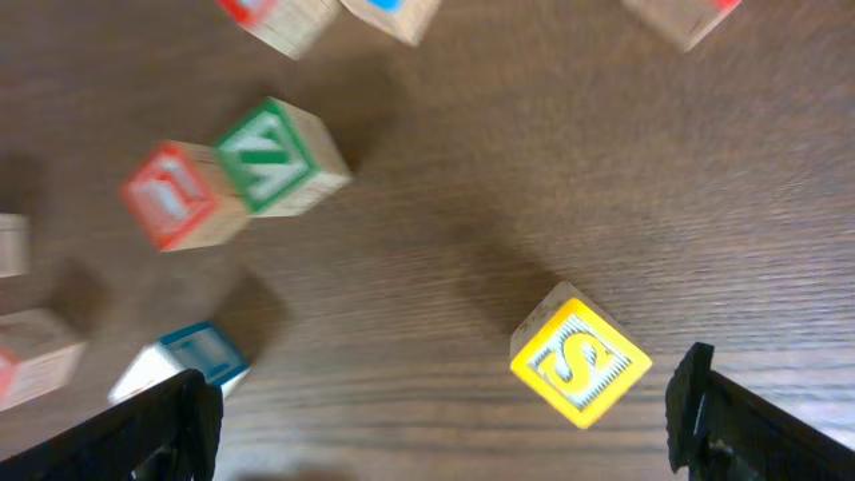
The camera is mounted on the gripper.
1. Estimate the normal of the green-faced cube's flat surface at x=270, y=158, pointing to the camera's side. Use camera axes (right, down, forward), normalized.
(-0.21, 0.07, -0.97)
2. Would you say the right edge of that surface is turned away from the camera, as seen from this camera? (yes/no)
No
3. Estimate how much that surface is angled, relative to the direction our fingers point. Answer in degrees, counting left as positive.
13
